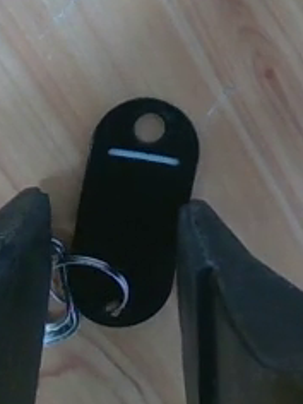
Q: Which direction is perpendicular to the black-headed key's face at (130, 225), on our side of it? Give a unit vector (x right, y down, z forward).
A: (0.02, 0.31, -0.95)
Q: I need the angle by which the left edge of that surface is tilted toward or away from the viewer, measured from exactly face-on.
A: 0°
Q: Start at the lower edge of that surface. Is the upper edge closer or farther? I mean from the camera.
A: closer
